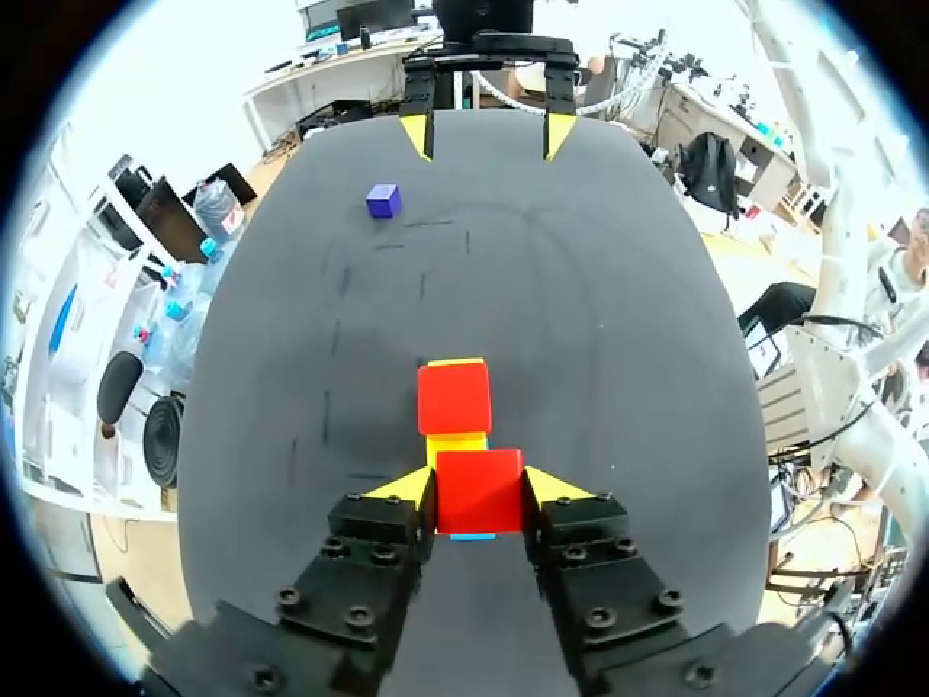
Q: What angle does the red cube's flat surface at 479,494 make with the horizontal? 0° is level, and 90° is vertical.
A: 6°.
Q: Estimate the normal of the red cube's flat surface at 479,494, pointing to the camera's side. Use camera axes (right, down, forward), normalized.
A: x=-0.03, y=-0.50, z=-0.86
